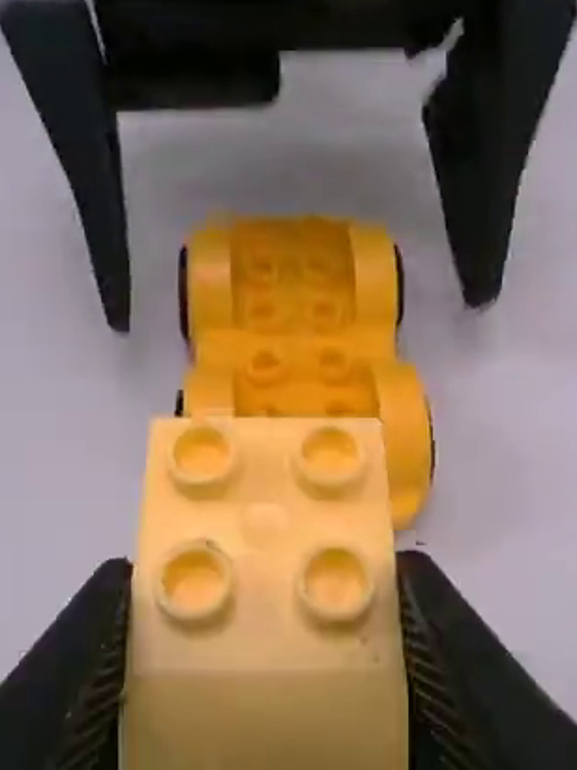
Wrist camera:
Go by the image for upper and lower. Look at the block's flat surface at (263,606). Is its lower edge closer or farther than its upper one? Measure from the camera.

Closer

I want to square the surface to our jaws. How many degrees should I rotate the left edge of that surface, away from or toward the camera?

Turn it 2° toward the camera

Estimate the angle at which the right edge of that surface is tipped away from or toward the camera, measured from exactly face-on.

4° toward

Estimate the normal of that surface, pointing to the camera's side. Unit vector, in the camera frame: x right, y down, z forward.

[-0.03, -0.54, -0.84]

